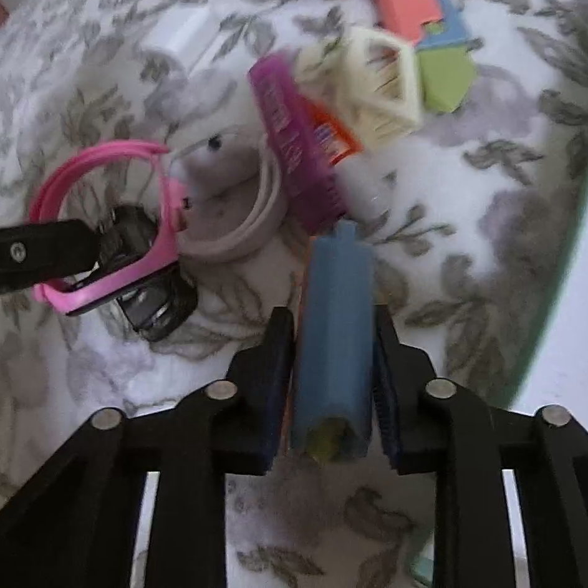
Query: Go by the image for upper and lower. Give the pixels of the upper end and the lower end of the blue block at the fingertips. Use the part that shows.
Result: (344, 220) and (326, 461)
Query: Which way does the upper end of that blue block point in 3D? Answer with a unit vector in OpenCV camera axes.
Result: (0.13, -0.85, 0.51)
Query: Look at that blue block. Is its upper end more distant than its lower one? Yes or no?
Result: yes
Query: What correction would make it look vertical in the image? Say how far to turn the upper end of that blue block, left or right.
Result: turn it 4° left
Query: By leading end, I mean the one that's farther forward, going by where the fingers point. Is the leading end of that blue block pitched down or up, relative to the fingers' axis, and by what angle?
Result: 33° up
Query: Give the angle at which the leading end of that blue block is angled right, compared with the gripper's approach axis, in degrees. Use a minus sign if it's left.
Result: 6
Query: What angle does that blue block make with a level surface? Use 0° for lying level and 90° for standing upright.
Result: 19°
